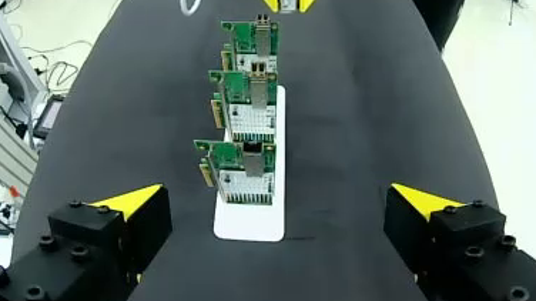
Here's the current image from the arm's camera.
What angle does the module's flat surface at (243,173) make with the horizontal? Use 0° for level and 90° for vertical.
87 degrees
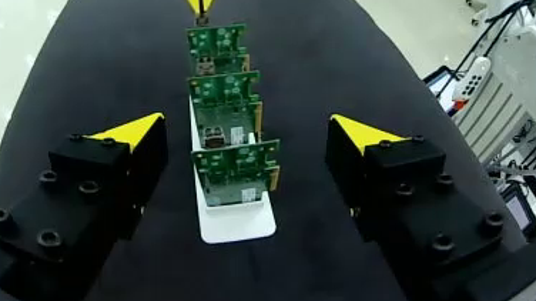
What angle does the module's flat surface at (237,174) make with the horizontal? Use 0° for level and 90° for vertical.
90 degrees
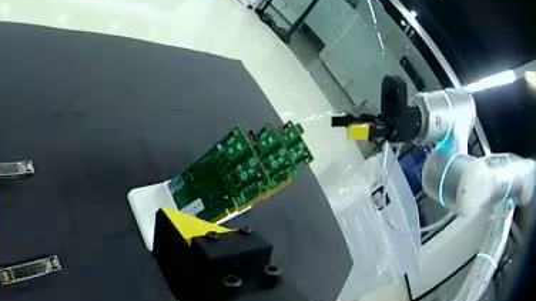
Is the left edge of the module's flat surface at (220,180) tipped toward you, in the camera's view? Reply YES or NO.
NO
